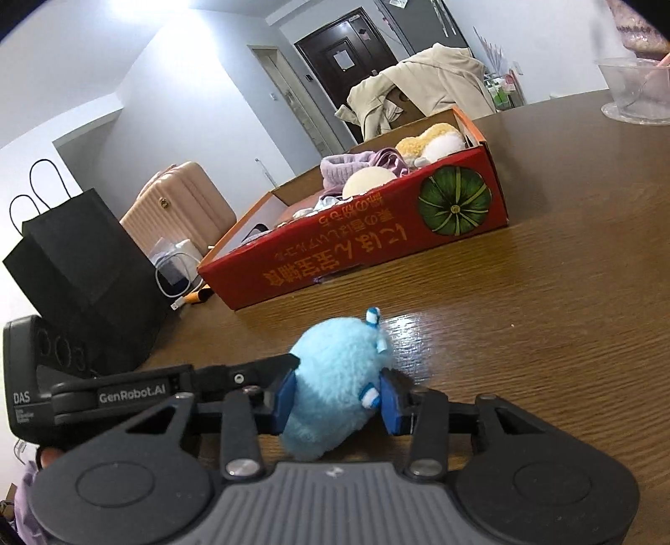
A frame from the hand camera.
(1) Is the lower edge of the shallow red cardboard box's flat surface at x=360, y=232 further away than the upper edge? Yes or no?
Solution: Yes.
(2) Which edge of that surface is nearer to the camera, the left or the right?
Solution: The right edge.
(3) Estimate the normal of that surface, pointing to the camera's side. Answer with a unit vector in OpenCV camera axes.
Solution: [-0.21, 0.65, -0.73]
